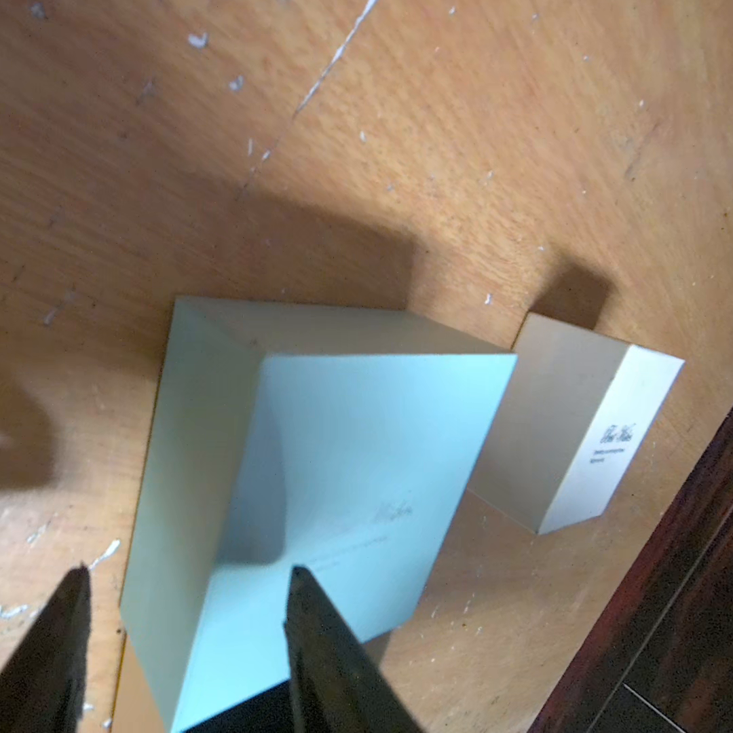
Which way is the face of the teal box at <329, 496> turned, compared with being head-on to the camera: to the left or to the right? right
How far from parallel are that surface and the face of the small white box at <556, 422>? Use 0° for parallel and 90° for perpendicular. 86 degrees
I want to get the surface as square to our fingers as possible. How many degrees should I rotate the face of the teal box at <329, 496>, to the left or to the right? turn it 26 degrees left
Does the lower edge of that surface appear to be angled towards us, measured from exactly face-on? no
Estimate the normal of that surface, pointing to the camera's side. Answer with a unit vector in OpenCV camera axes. (0.73, 0.39, -0.56)
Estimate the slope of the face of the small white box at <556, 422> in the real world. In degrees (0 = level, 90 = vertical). 87 degrees
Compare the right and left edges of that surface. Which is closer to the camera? right
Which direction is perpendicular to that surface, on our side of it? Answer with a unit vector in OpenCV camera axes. (-0.54, -0.01, -0.84)
